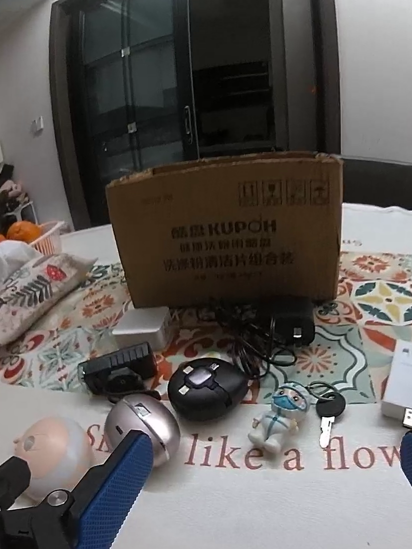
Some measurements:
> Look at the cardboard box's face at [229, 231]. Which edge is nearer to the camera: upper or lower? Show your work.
Normal (right, down, forward): (-0.19, 0.45, -0.87)
Result: The upper edge
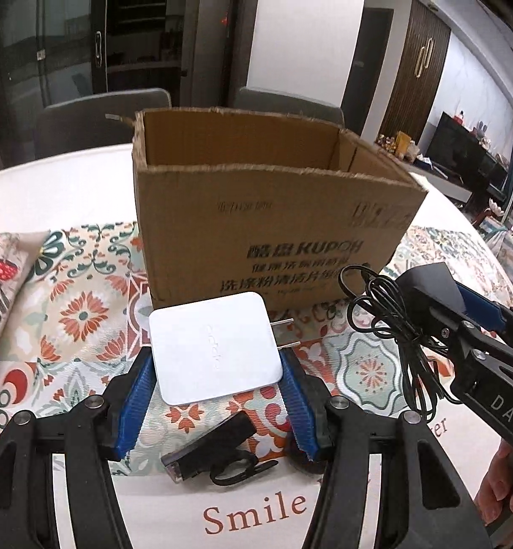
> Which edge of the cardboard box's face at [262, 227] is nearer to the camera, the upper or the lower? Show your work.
Normal (right, down, forward): (0.29, 0.75, -0.60)
Result: The upper edge
